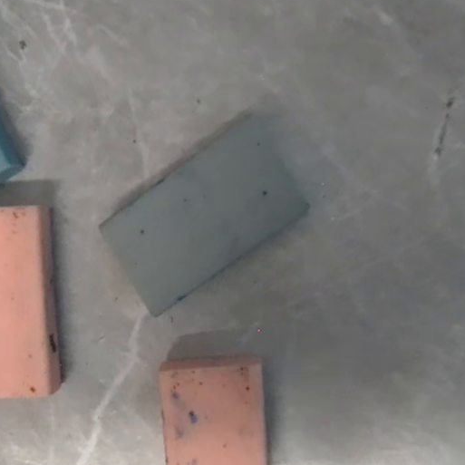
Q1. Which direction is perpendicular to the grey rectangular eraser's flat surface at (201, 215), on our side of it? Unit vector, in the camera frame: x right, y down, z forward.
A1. x=-0.05, y=0.03, z=-1.00

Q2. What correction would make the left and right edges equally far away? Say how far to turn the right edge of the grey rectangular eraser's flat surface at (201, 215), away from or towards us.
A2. turn it 5° away from us

